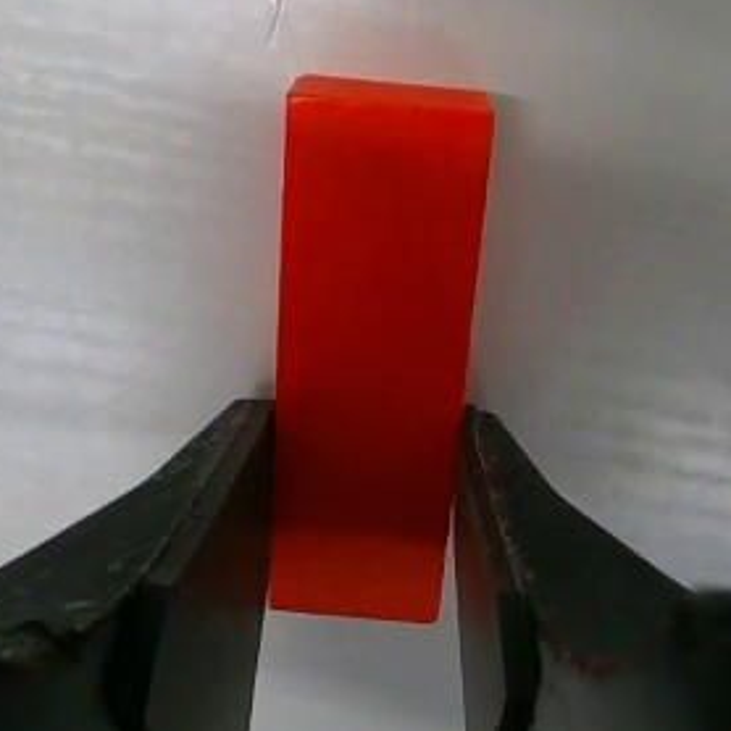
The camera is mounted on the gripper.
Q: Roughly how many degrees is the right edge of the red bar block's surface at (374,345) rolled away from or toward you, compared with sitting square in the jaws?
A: Toward by 2°
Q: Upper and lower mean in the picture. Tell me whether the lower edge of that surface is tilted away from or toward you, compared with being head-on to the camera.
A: Away
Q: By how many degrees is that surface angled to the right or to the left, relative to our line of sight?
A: Left by 4°
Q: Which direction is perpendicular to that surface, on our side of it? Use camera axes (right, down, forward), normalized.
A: x=-0.07, y=0.44, z=-0.90
